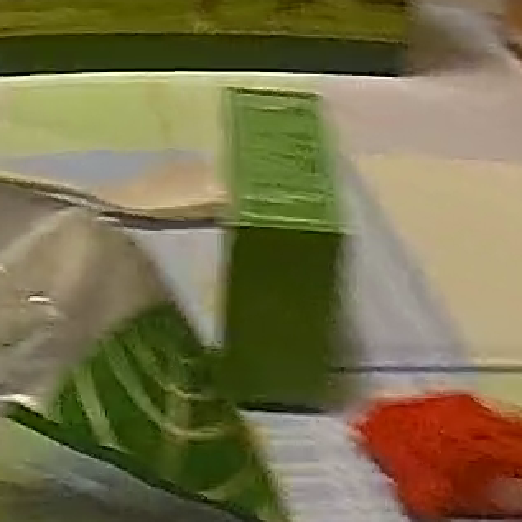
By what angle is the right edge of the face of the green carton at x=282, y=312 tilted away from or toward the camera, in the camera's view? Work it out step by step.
Normal (right, down, forward): x=0.05, y=0.41, z=-0.91
Result: Away from the camera by 4 deg
